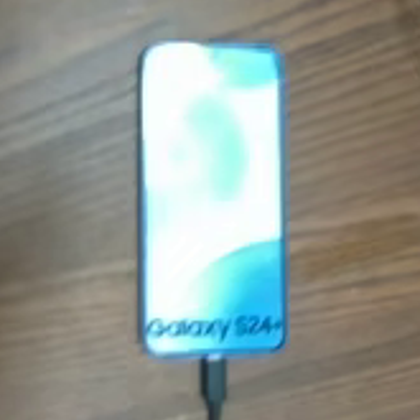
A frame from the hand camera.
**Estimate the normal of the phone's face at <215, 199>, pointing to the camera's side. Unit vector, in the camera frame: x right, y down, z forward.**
(0.25, 0.06, -0.97)

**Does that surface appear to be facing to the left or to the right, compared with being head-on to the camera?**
To the right

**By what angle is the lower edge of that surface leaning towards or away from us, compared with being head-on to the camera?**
3° away from us

